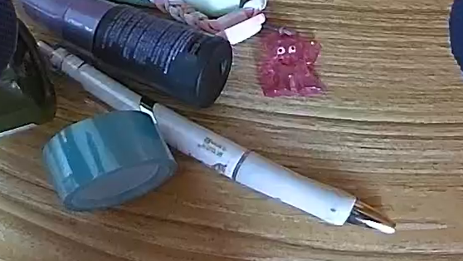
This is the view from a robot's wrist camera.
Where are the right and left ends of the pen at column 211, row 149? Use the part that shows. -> column 395, row 229 and column 39, row 43
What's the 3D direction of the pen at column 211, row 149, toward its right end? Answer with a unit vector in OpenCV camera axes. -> (0.86, 0.46, -0.23)
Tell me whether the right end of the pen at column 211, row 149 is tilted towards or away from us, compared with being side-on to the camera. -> Towards.
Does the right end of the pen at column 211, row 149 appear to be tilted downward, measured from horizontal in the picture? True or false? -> True.
